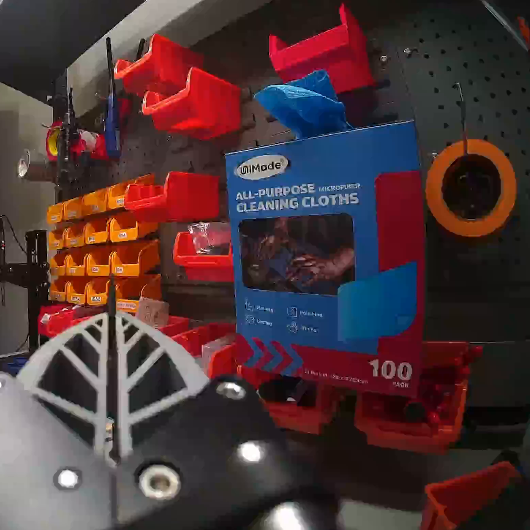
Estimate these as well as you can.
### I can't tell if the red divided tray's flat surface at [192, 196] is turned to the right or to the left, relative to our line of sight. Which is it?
Right

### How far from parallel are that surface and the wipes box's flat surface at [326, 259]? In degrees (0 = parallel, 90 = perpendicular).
86°

